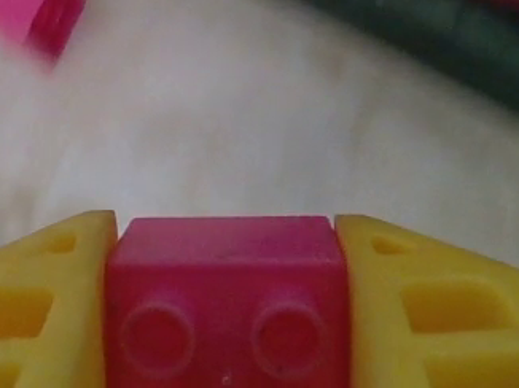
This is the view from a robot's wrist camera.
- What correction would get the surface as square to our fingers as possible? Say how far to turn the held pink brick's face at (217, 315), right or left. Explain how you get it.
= Normal (right, down, forward): (0.05, 0.15, -0.99)
Fingers: (-0.07, -0.67, 0.74)
Result: turn it 2 deg right
